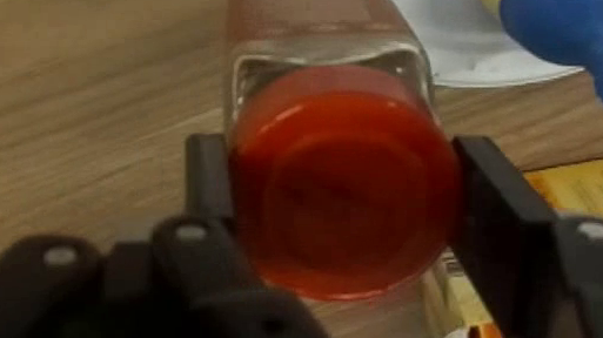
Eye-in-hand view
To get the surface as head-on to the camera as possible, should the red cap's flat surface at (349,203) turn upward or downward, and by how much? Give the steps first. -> Normal (right, down, forward): (0.10, 0.39, -0.92)
Result: turn it up by 25°
